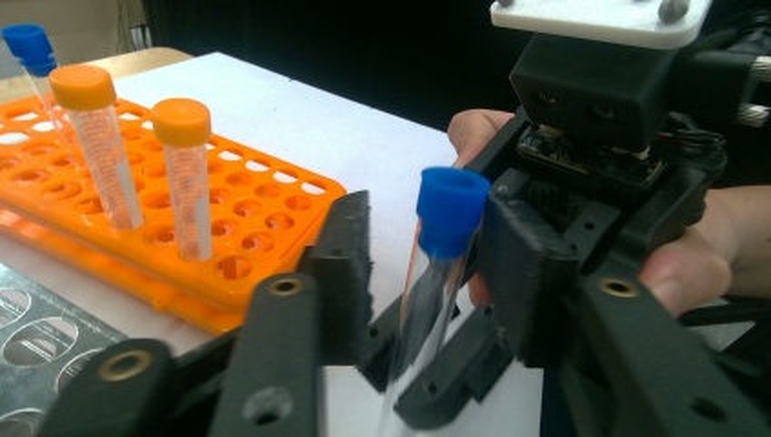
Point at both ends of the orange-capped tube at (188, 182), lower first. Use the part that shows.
(197, 261) and (180, 99)

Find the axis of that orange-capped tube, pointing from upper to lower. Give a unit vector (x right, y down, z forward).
(-0.25, 0.70, 0.67)

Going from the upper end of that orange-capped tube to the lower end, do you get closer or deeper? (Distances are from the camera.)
Deeper

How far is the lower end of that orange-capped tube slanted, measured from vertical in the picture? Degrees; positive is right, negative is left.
6

